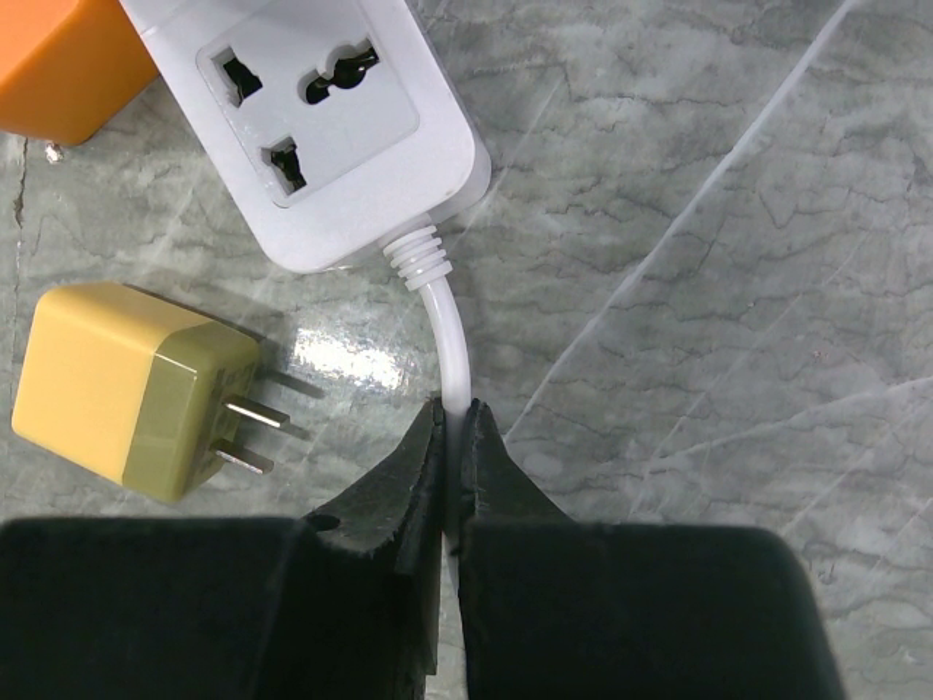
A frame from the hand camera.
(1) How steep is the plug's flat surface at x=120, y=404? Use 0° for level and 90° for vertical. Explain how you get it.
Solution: Normal (right, down, forward): (-0.14, 0.19, -0.97)
Up: (-0.11, 0.20, -0.97)
Result: 2°
